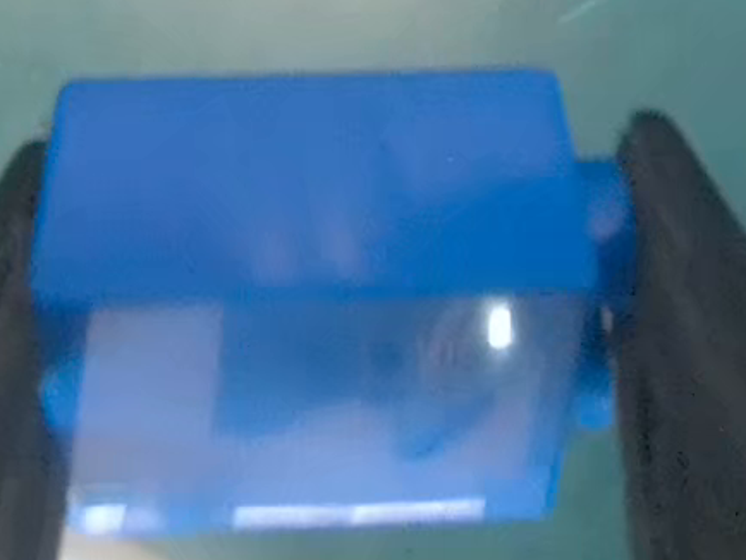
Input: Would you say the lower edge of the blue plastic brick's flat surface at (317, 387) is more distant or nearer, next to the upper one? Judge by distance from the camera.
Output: More distant
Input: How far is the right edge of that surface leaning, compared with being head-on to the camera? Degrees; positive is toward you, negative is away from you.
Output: -5
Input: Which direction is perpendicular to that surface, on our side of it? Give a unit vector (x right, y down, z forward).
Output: [0.08, 0.80, -0.60]
